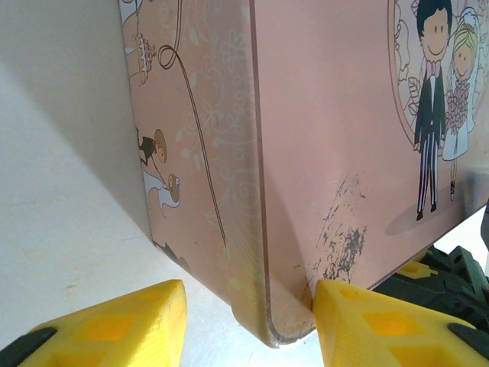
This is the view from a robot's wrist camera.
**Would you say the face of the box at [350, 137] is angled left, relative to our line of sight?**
No.

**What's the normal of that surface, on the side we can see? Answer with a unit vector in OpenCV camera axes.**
x=0.61, y=0.13, z=-0.78

